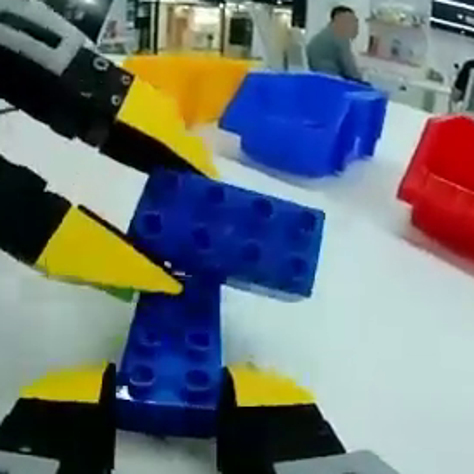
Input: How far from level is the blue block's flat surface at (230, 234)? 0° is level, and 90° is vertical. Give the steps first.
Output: Normal (right, down, forward): x=0.11, y=-0.21, z=-0.97
Up: x=0.13, y=-0.84, z=-0.52
Result: 46°
